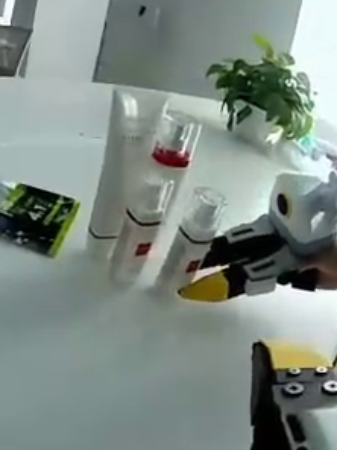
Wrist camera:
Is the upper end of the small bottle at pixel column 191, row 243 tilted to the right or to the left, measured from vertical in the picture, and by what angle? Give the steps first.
Ends: upper column 216, row 190; lower column 165, row 294
Result: To the right by 26°

